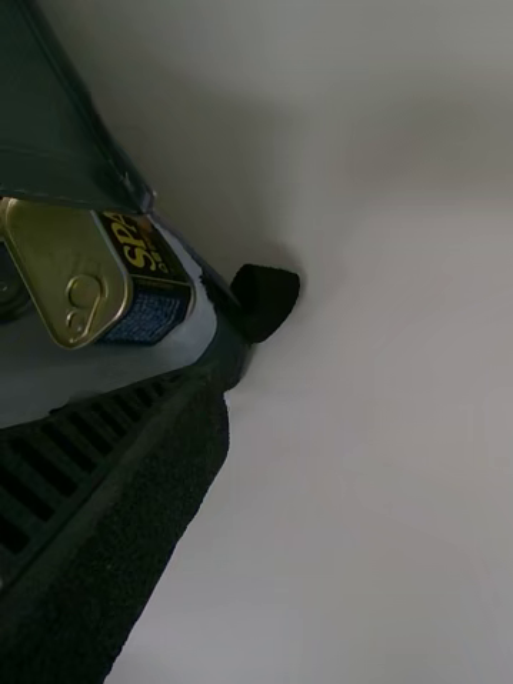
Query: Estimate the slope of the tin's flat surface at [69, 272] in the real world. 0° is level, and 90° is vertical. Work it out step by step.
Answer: Normal (right, down, forward): (-0.56, -0.01, -0.83)
Up: (-0.57, -0.05, -0.82)
Result: 3°
